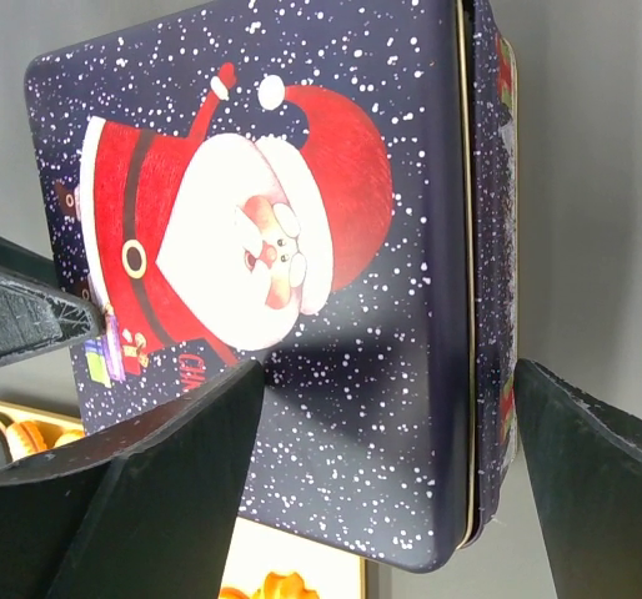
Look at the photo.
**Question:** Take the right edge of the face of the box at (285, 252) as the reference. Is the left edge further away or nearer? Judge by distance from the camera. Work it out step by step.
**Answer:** Normal (right, down, forward): (-0.57, 0.16, -0.81)
Result: further away

